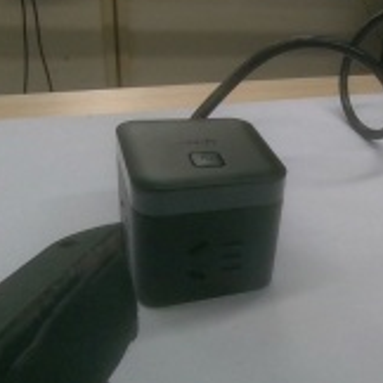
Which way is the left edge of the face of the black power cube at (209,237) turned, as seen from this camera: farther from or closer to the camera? closer to the camera
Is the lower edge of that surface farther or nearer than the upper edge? farther
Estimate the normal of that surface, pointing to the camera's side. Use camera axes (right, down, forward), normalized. (0.19, 0.51, -0.84)
